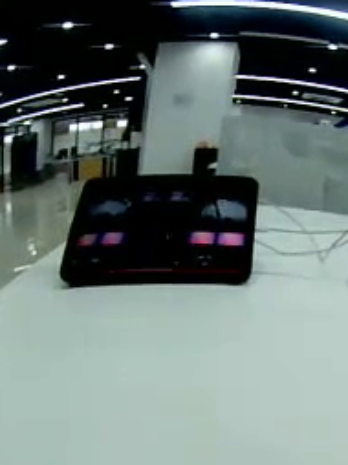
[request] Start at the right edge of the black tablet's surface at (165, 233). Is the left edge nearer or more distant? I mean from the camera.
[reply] more distant
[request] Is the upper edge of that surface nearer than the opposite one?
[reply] no
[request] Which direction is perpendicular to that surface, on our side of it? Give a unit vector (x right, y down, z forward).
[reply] x=-0.11, y=-0.48, z=-0.87
